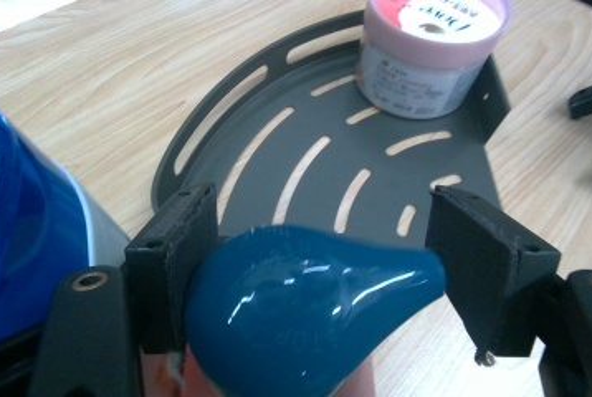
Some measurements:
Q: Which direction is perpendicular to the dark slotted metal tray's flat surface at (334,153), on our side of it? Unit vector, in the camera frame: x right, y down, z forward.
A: x=0.03, y=-0.49, z=-0.87
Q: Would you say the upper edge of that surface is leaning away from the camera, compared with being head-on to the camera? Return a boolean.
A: True
